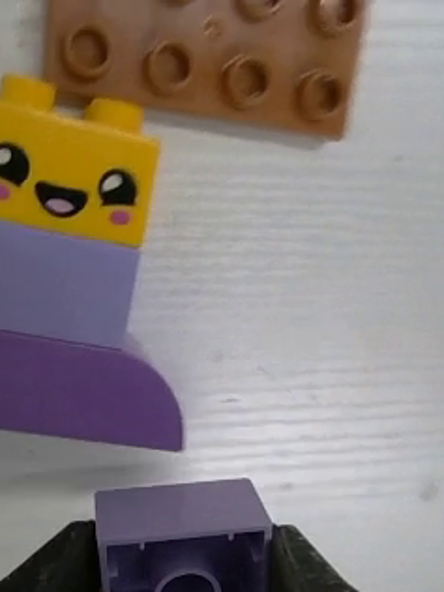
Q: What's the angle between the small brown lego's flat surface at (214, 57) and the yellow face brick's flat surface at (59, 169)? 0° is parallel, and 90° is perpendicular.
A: 1°
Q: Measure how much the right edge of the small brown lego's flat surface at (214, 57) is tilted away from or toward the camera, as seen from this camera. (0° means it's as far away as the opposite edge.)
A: away by 13°
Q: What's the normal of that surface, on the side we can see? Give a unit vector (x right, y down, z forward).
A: (0.24, 0.14, -0.96)
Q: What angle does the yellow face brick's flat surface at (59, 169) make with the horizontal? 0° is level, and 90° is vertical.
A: 0°
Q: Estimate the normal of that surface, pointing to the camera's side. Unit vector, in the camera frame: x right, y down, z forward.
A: (0.24, 0.16, -0.96)
